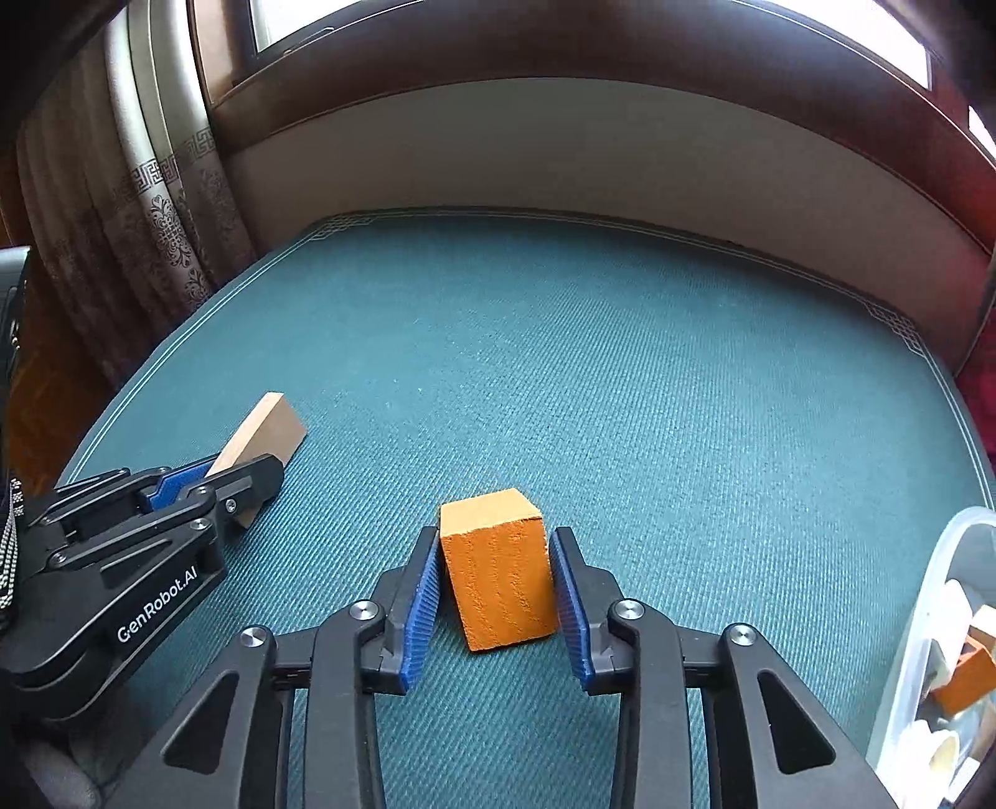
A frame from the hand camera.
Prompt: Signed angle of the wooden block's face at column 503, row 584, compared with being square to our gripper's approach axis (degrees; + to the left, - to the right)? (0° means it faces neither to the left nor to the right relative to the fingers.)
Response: -7

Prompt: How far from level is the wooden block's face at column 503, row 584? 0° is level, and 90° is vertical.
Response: 42 degrees.

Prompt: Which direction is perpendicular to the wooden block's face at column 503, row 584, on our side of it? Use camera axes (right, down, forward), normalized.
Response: x=0.12, y=-0.05, z=-0.99

